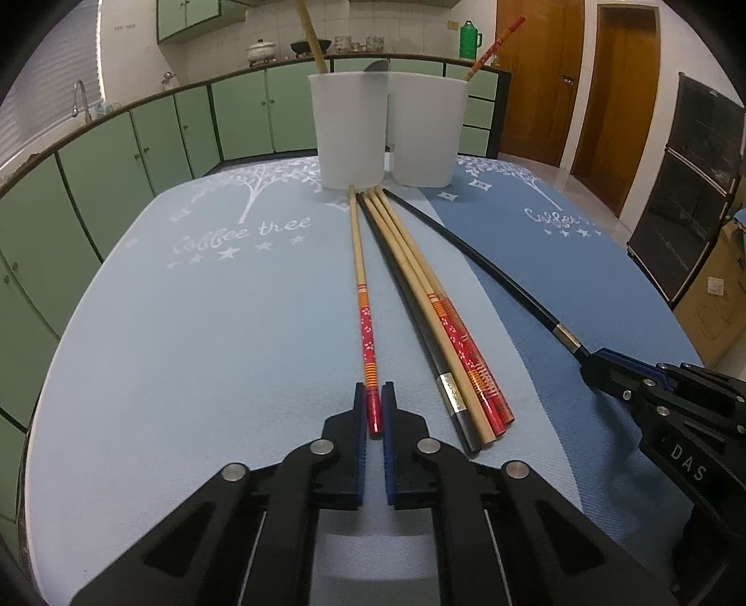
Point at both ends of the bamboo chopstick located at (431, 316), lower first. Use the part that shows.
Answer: (490, 442) and (365, 193)
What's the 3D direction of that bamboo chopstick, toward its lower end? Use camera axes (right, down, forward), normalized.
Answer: (0.25, 0.71, -0.66)
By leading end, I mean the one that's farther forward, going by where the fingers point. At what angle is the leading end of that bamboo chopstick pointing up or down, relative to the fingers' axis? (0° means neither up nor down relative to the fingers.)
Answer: Up by 34°.
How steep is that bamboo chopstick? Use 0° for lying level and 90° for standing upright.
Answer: 1°.
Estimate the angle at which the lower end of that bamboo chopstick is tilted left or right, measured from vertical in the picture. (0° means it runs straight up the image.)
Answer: Right by 27°.
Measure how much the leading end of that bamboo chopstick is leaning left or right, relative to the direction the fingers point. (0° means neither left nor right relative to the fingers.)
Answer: Left by 17°.
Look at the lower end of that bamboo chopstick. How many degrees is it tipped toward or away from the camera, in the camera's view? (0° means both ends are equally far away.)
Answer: Toward by 45°.
